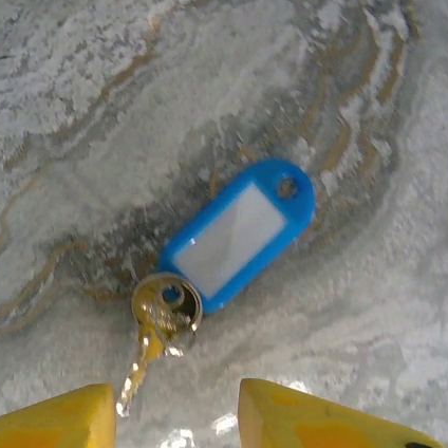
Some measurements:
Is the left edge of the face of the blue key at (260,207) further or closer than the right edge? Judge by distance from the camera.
closer
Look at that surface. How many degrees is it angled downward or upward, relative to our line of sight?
upward by 3°
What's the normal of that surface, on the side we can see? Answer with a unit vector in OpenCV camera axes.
(0.13, -0.01, -0.99)
